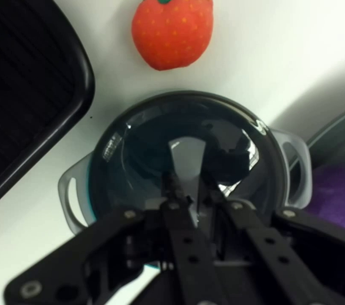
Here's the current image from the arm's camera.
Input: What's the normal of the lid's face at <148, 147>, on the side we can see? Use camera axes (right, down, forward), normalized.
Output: [0.02, 0.23, -0.97]
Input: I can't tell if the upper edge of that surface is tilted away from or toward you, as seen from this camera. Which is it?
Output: Toward
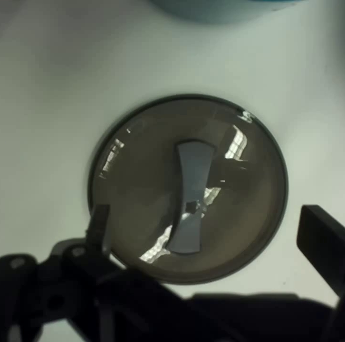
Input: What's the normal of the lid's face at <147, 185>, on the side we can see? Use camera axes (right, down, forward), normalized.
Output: [0.13, 0.28, -0.95]
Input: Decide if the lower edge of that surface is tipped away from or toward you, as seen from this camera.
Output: Away
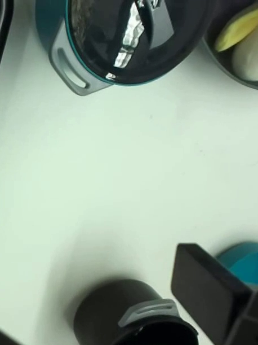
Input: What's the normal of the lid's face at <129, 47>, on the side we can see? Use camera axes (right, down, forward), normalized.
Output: [0.42, 0.43, -0.80]
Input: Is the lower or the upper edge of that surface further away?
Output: Lower
